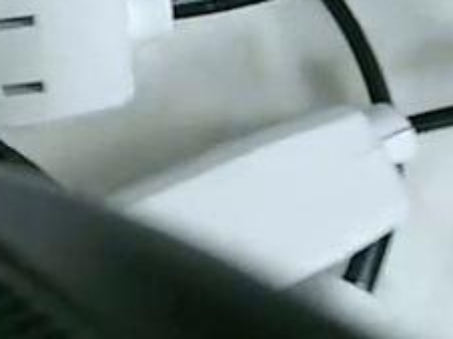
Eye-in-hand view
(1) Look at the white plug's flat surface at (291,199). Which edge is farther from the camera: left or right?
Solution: the right edge
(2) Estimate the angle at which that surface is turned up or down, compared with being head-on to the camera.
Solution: 2° up
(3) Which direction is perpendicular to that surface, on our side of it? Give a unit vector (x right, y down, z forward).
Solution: [0.27, -0.06, -0.96]
